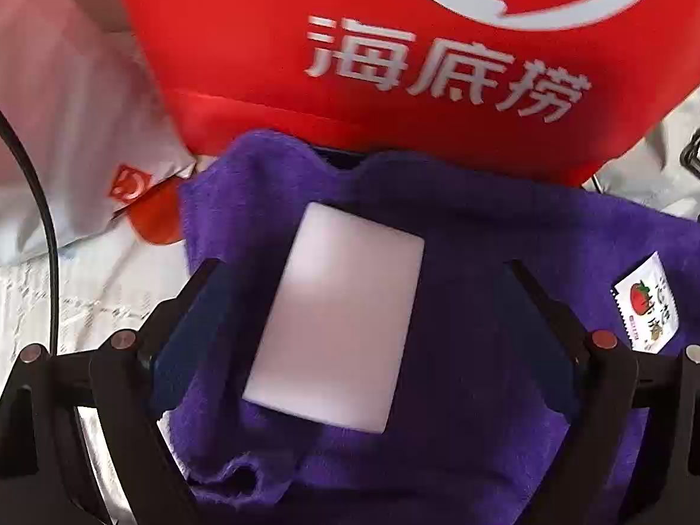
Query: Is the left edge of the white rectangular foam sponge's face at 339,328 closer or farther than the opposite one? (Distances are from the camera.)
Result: closer
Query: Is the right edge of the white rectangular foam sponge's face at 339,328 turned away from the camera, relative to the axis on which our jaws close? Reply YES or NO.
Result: YES
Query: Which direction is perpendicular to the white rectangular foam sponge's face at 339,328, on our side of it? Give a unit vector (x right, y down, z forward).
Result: (0.24, -0.24, -0.94)
